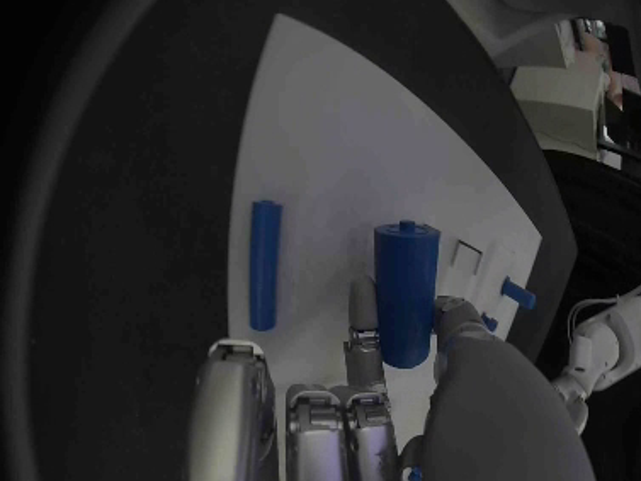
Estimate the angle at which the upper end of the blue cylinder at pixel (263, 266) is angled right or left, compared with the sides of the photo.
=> 2 degrees right
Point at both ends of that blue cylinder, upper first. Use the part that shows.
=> (268, 201) and (263, 330)
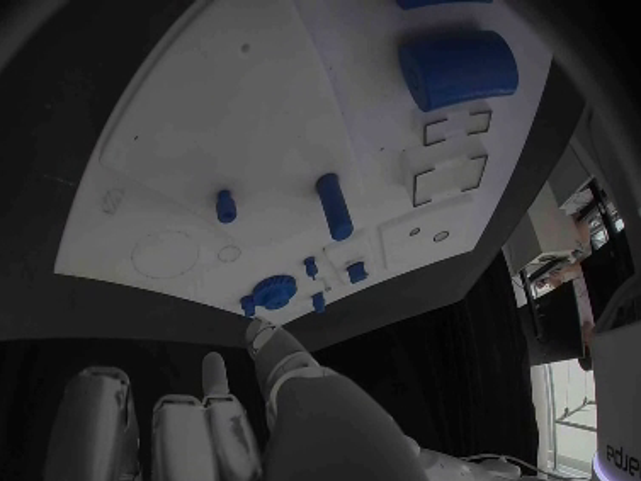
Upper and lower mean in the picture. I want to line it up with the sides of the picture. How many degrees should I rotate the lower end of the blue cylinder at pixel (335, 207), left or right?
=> turn it 18 degrees left
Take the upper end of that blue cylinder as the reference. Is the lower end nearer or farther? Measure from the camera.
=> nearer
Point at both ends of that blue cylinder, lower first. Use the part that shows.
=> (344, 239) and (324, 175)
